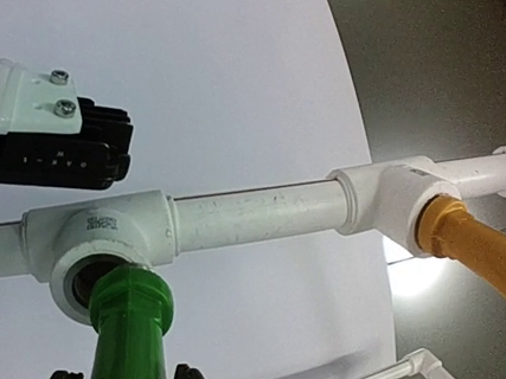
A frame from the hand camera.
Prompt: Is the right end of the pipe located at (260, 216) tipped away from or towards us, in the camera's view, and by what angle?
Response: away from us by 27 degrees

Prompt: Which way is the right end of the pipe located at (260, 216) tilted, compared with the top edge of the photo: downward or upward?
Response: upward

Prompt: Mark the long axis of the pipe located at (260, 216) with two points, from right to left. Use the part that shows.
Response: (346, 202) and (173, 229)

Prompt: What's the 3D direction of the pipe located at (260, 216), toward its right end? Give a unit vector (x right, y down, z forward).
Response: x=0.90, y=-0.11, z=0.43

